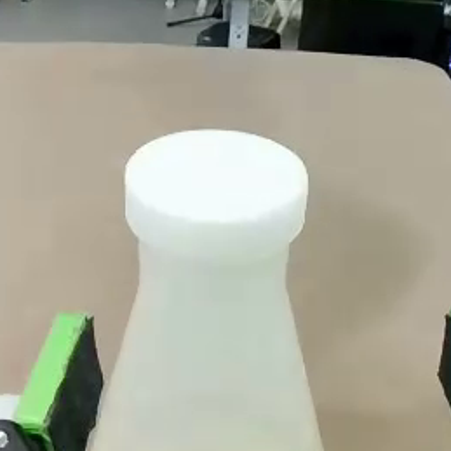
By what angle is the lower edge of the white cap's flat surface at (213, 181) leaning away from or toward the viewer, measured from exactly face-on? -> 58 deg toward
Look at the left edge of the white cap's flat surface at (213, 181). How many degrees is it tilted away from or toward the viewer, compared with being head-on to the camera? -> 2 deg toward
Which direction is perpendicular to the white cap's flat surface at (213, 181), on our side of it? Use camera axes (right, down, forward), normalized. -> [0.02, -0.81, -0.59]
